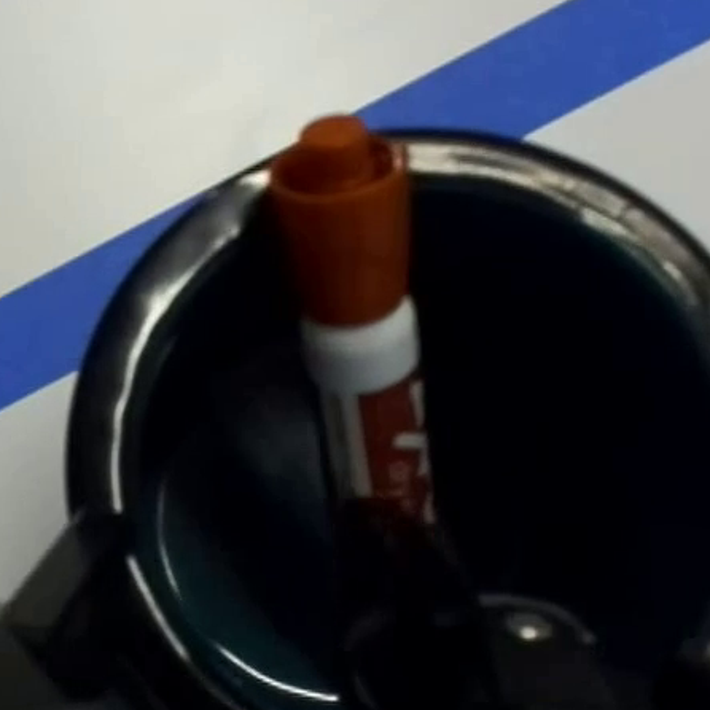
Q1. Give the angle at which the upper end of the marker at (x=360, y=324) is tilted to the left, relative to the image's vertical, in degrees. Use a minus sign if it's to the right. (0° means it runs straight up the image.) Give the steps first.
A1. Ends: upper (x=329, y=116); lower (x=390, y=529)
Result: 8

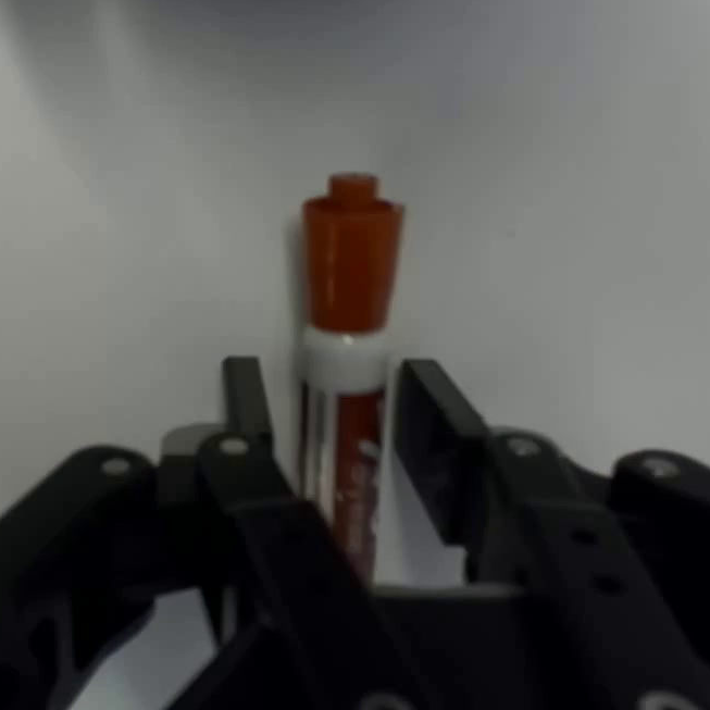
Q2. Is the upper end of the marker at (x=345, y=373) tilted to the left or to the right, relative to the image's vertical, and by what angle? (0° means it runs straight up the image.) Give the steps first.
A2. Ends: upper (x=350, y=173); lower (x=339, y=579)
Result: right by 2°

